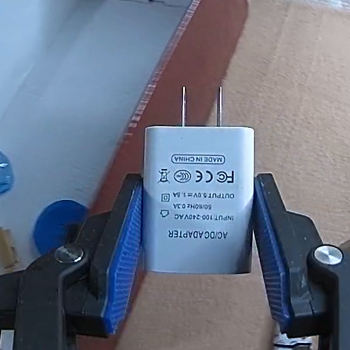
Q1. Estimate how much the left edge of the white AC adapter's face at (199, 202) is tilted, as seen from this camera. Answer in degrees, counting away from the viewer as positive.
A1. 2

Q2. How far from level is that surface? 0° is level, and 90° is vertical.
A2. 22°.

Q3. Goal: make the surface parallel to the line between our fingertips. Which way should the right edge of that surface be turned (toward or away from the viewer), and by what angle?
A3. Turn it 3° away from the viewer.

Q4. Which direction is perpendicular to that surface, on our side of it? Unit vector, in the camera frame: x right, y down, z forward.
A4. [-0.11, 0.01, -0.99]

